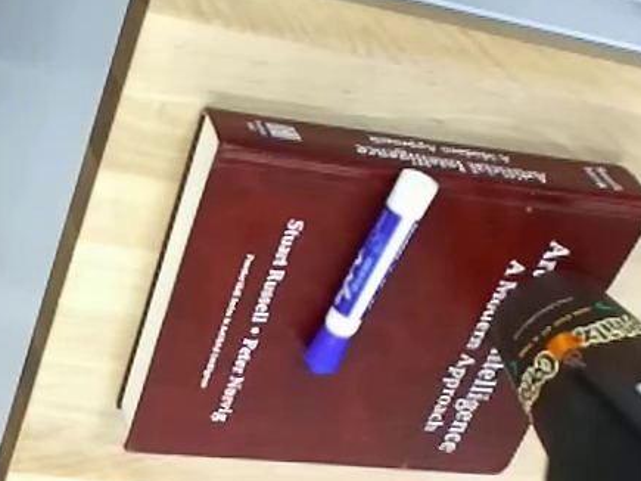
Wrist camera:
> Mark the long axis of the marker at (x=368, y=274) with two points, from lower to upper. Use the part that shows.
(x=313, y=371) and (x=424, y=173)
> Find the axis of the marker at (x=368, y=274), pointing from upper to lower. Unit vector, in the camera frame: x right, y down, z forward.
[-0.40, 0.80, 0.44]
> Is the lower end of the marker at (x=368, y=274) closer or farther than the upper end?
Farther
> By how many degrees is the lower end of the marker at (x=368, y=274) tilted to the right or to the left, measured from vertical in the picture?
29° left
